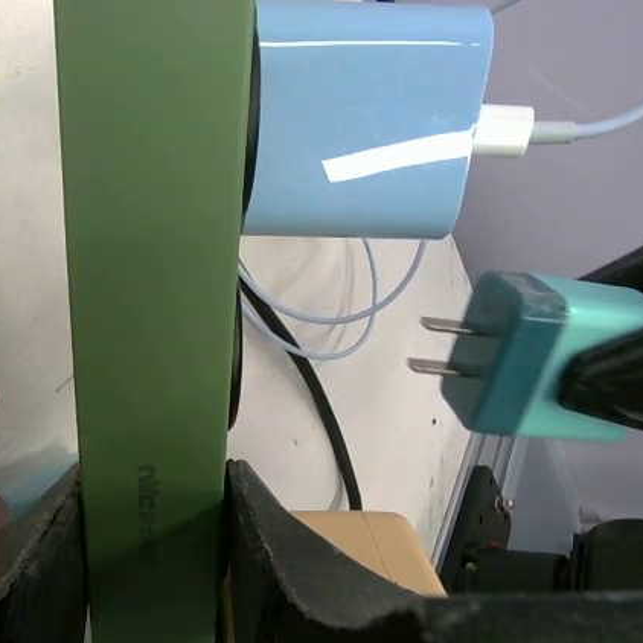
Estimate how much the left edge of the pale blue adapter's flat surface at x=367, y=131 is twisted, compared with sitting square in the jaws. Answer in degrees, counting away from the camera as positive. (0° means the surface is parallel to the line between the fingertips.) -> -4
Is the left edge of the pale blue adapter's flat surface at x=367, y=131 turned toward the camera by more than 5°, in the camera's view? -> yes
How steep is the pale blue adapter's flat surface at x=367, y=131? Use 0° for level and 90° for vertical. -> 50°
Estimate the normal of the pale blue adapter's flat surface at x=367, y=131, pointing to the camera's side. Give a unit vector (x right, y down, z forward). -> x=0.28, y=0.33, z=-0.90
